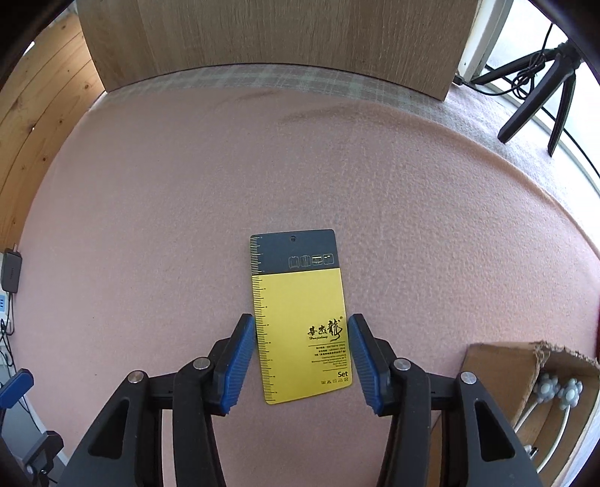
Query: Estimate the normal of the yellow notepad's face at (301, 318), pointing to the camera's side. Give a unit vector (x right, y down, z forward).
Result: (0.01, -0.26, -0.97)
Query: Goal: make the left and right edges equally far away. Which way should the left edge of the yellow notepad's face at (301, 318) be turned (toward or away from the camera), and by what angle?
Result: turn it away from the camera by 1 degree
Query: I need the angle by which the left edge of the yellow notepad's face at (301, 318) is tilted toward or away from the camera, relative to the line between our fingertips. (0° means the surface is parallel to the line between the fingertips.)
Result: 0 degrees
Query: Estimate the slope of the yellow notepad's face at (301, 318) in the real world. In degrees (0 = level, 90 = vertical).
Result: 5 degrees
